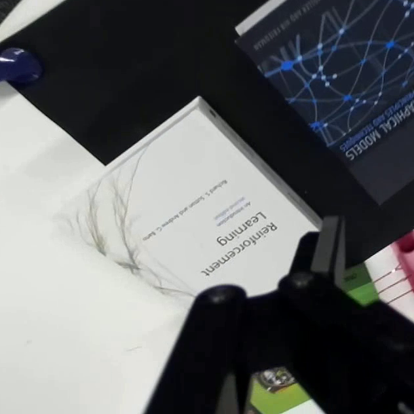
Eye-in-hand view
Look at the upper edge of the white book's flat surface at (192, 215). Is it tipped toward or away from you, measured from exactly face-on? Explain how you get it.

Normal (right, down, forward): (-0.04, 0.53, -0.84)
Result: toward

